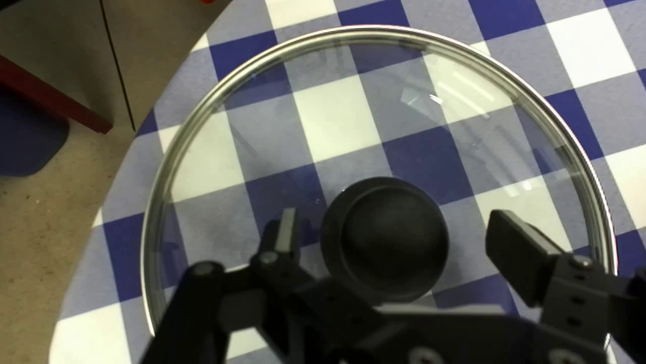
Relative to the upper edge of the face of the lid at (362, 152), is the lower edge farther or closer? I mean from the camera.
closer

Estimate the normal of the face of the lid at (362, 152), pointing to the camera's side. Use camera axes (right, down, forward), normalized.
(0.01, -0.15, -0.99)

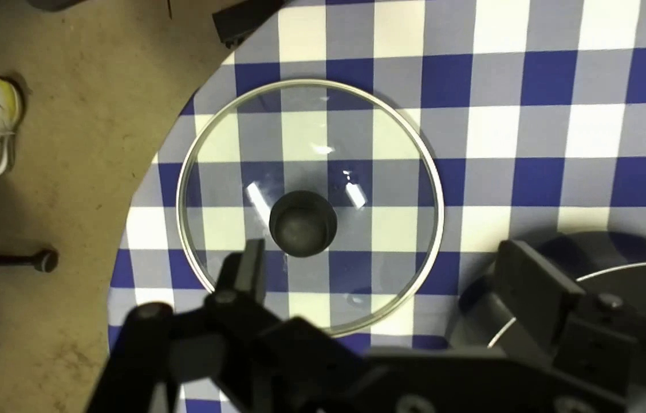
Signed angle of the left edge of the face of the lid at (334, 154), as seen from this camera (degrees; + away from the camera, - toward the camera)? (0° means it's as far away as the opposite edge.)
2

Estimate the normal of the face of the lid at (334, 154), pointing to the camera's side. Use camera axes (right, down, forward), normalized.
(-0.06, 0.25, -0.97)

